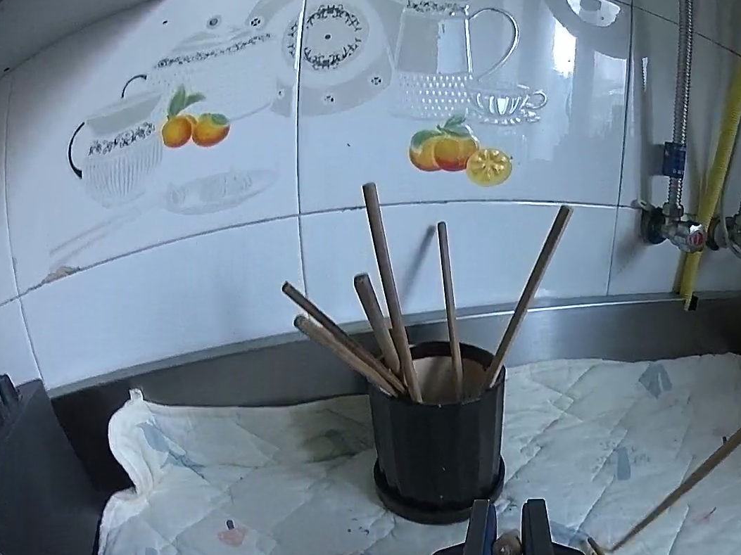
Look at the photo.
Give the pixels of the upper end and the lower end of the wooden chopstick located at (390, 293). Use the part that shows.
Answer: (368, 182) and (416, 403)
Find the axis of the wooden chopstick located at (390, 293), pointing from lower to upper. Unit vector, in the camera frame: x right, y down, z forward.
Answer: (-0.23, -0.91, -0.34)
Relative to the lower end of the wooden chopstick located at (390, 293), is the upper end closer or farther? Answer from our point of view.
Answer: Closer
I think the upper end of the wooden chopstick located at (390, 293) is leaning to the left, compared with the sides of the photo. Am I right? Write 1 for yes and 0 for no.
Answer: 1
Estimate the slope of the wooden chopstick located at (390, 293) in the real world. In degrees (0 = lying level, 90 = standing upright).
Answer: 80°
